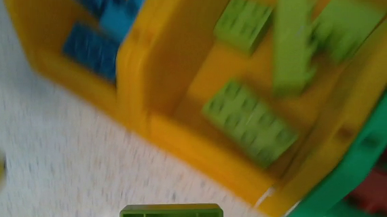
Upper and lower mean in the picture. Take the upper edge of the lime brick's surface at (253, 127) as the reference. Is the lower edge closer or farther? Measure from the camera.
closer

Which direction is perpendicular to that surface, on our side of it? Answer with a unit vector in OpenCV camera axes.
[-0.19, -0.26, -0.95]

